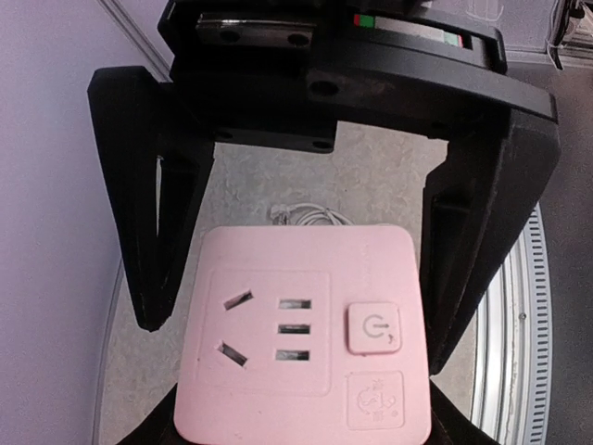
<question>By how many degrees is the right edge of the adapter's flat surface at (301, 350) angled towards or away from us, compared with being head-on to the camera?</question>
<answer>3 deg towards.</answer>
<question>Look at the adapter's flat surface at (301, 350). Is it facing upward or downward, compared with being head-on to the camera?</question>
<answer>Up.</answer>
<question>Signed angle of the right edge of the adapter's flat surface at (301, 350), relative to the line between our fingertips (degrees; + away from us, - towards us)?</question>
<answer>-3</answer>
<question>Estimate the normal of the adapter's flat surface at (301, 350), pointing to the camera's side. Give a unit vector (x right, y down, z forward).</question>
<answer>(-0.07, -0.55, -0.83)</answer>
